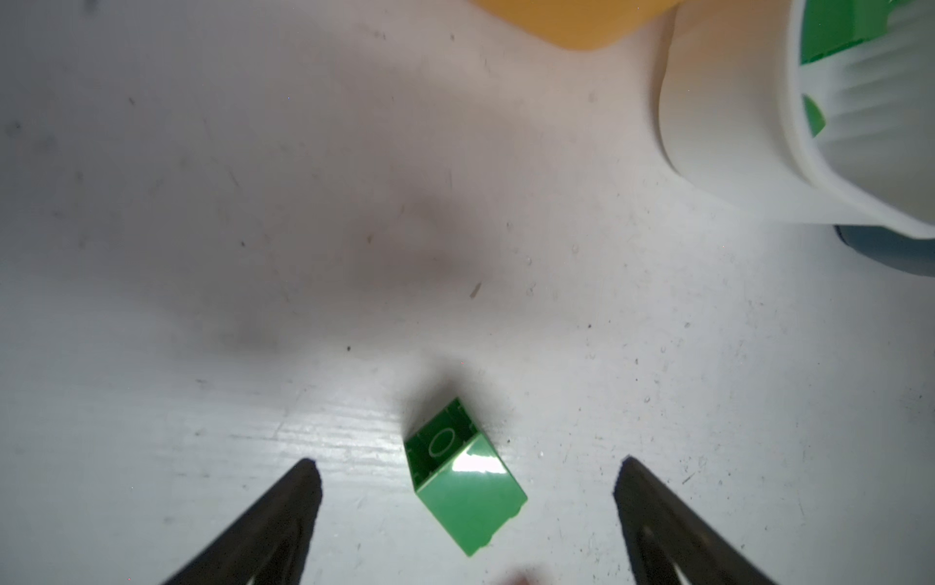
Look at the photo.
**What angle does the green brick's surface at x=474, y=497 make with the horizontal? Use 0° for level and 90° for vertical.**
0 degrees

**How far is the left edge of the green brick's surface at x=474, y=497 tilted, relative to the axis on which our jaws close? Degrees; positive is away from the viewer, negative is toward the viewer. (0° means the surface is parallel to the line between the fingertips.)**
-17

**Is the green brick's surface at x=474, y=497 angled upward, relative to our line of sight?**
no

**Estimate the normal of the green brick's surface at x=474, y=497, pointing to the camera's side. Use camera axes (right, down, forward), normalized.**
(0.31, 0.12, -0.94)

